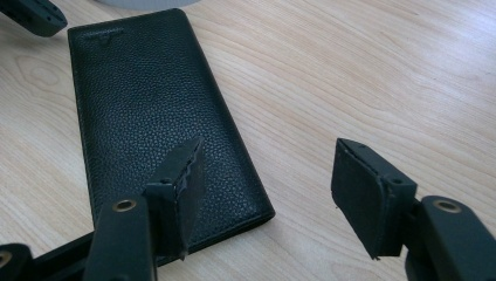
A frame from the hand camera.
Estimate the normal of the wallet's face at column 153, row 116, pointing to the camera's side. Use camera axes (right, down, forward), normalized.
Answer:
[0.07, -0.46, -0.88]
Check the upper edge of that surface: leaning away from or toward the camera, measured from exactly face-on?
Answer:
away
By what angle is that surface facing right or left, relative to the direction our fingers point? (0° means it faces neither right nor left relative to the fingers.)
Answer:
5° right
